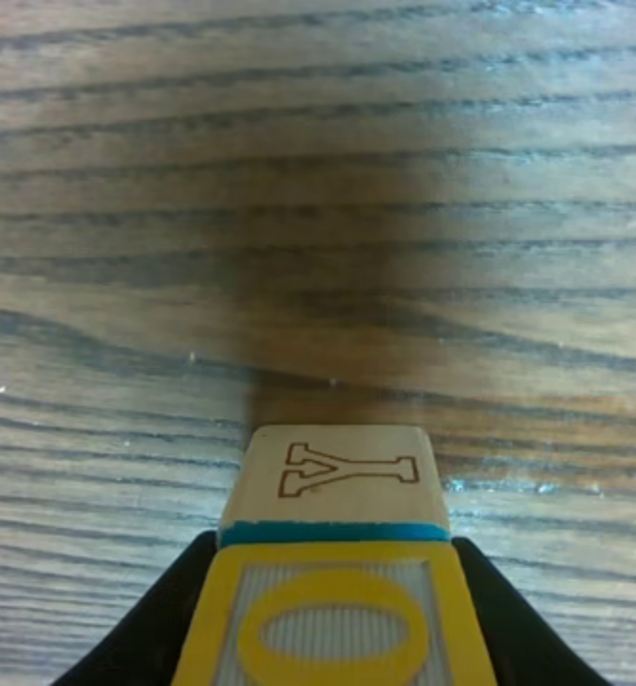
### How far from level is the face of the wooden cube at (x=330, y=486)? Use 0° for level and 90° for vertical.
88 deg

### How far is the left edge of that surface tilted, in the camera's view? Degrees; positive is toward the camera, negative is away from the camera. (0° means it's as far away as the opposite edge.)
-1

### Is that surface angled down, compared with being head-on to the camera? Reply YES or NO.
NO

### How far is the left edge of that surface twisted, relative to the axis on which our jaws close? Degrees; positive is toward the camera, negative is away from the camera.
0

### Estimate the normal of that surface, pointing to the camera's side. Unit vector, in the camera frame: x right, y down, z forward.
(-0.01, -0.95, -0.31)

